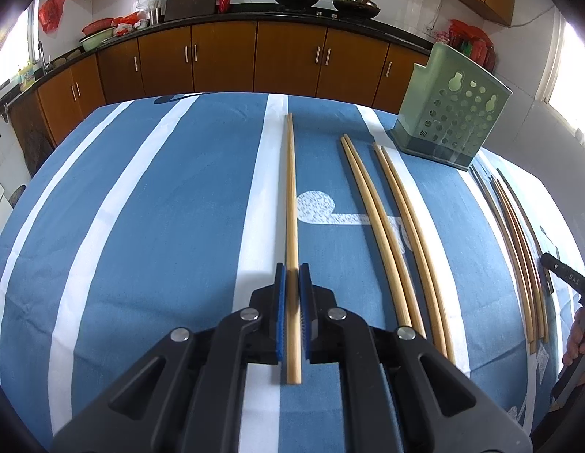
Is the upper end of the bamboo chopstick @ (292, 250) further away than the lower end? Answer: yes
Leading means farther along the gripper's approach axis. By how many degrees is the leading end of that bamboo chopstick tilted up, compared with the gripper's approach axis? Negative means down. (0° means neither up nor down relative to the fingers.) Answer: 35
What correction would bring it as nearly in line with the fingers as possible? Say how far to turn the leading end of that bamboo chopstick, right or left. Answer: turn it right by 1 deg
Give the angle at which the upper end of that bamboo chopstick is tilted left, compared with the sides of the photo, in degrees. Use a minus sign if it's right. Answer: 1
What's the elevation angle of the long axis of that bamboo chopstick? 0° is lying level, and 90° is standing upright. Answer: 1 deg
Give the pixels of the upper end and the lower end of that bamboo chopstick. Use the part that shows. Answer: (290, 113) and (294, 385)
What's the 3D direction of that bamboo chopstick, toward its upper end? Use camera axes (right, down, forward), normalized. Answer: x=-0.01, y=-0.80, z=0.60
